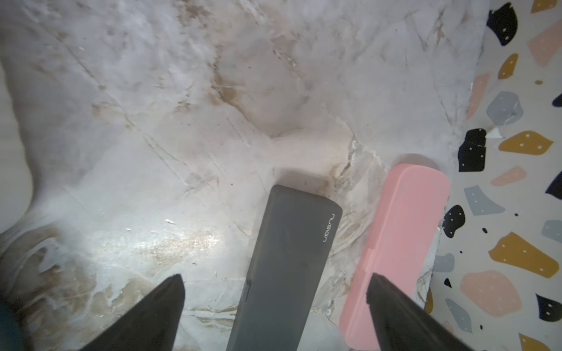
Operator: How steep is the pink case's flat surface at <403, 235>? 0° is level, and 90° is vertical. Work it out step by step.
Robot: Normal (right, down, forward): [0.21, 0.19, -0.96]
Up: [0.24, 0.21, -0.95]
Result: 2°
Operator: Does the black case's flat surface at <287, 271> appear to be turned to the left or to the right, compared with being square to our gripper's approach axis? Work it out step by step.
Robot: Normal (right, down, forward): [0.22, 0.20, -0.95]
Fingers: [-0.01, -0.45, 0.89]
Result: right
